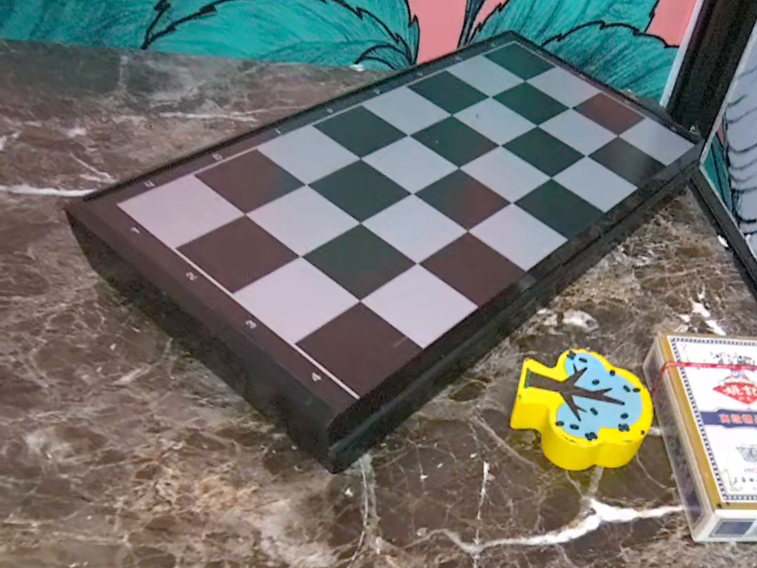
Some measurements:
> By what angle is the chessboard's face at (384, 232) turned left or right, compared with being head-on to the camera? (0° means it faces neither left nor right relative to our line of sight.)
4° right.
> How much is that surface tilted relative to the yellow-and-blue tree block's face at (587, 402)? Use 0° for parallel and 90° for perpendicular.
1°.
